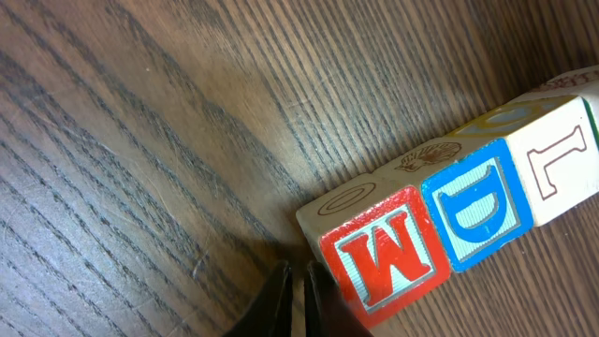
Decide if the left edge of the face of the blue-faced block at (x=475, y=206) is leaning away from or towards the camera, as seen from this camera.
towards

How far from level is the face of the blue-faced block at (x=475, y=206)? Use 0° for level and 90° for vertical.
3°

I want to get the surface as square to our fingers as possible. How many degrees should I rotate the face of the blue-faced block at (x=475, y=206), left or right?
turn it 9° left

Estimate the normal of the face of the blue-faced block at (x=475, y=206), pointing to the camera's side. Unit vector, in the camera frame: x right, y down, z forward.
(0.14, 0.05, -0.99)

